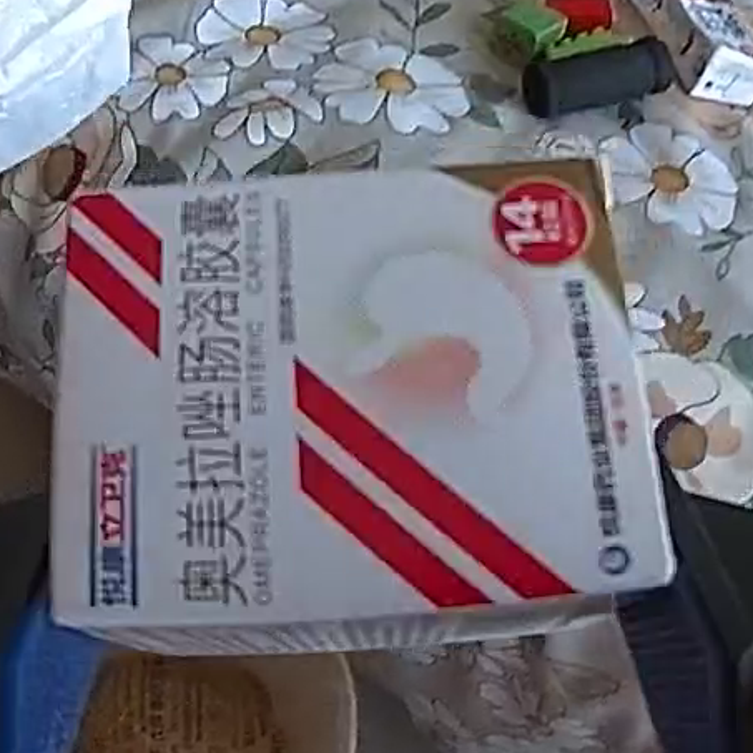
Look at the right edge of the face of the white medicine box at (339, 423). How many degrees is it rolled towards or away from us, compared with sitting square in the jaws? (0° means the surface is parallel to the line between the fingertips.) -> 4° towards
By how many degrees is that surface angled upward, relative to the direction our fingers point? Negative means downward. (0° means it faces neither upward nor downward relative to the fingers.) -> 44
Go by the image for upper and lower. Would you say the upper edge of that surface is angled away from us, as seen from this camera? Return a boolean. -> true
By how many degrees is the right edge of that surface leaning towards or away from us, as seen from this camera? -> 5° towards
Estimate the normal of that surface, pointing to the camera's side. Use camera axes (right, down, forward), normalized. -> (-0.05, -0.31, -0.95)
